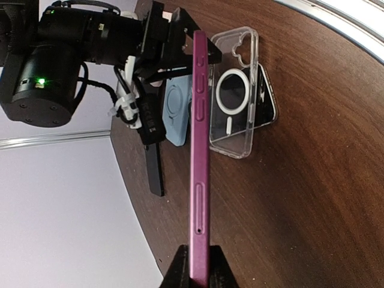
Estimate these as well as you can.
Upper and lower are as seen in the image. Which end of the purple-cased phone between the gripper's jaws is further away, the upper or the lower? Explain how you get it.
Ends: lower x=198, y=287; upper x=200, y=30
Axis, upper to lower (right, down, forward): [-0.02, 0.95, -0.32]
Result: Upper

